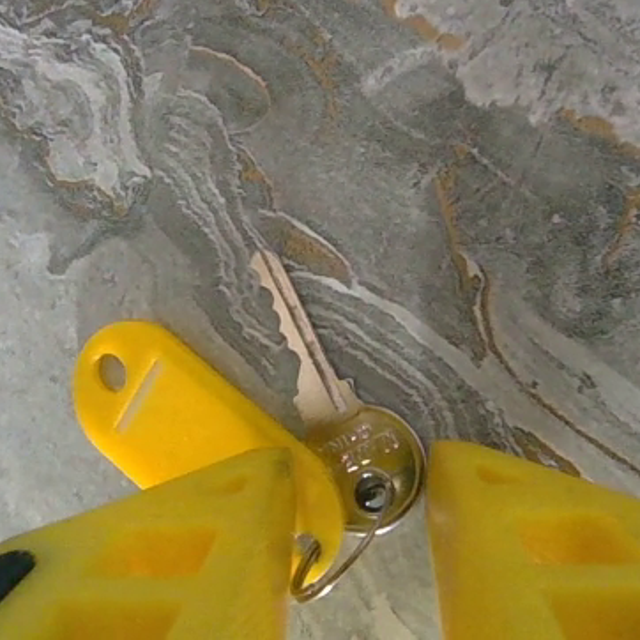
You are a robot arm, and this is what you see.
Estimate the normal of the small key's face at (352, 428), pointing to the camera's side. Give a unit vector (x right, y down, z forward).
[-0.27, 0.05, -0.96]
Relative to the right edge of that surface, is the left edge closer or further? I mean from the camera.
Further
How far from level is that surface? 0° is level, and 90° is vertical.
3°
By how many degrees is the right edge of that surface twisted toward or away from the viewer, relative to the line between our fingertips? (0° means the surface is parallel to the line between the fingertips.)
Toward the viewer by 12°
